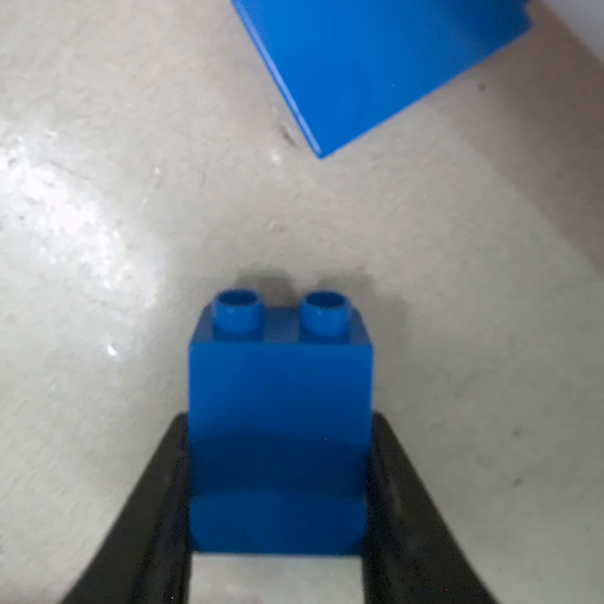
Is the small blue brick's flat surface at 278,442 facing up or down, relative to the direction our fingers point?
Up
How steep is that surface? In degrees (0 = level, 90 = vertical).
3 deg
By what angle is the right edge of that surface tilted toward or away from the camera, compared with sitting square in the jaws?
Toward by 1 deg
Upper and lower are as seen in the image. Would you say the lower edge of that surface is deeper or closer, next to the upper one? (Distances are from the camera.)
Deeper
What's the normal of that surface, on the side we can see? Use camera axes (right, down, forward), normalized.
x=0.04, y=0.33, z=-0.94
